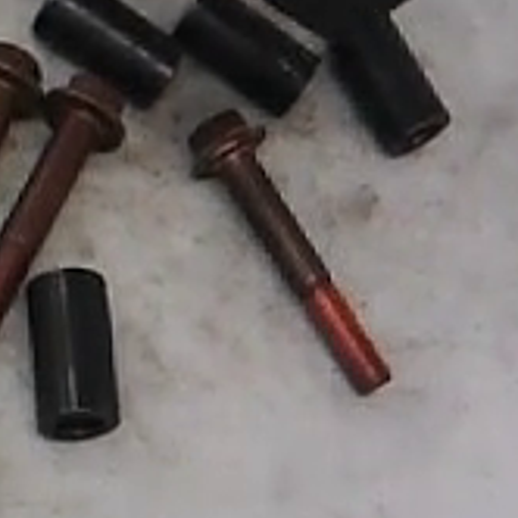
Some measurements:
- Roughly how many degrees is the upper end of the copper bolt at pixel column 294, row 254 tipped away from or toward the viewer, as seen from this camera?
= 5° away from the viewer
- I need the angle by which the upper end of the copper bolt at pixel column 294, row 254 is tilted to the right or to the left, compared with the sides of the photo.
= 32° to the left
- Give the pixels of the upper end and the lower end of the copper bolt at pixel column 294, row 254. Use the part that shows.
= column 209, row 118 and column 378, row 389
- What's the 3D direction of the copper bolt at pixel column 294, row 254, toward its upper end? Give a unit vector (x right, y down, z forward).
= x=-0.53, y=-0.84, z=0.10
